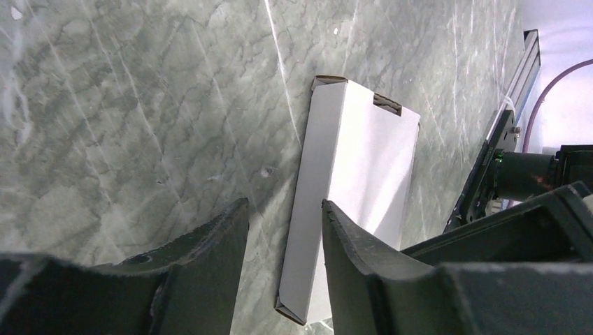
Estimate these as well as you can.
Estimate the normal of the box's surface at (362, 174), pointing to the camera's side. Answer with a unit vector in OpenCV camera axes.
[0.65, 0.10, -0.75]
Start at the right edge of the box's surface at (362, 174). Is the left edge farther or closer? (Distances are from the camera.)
closer
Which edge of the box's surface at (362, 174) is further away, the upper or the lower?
lower
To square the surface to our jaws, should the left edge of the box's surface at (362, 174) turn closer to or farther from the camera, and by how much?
turn it farther from the camera by 41 degrees
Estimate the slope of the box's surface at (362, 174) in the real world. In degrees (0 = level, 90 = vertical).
1 degree
